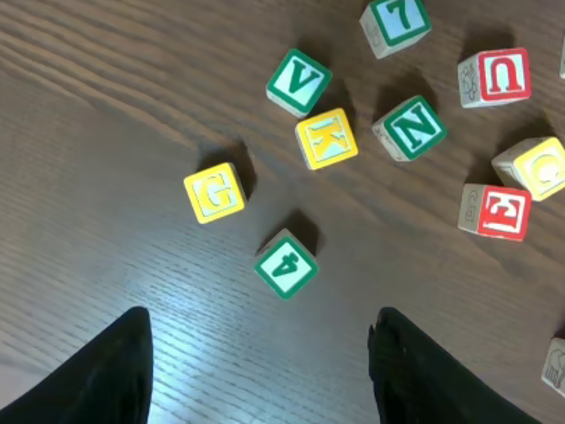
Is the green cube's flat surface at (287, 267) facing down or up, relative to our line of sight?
Down
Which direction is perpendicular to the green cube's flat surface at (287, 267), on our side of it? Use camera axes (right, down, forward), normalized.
[0.01, 0.09, -1.00]
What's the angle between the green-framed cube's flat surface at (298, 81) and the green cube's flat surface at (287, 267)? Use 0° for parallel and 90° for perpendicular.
0 deg
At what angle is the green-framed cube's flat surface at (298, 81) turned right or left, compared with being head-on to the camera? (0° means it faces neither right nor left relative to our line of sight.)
3 deg right
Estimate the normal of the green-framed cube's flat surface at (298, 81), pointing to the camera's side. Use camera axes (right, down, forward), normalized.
[0.02, 0.10, -0.99]
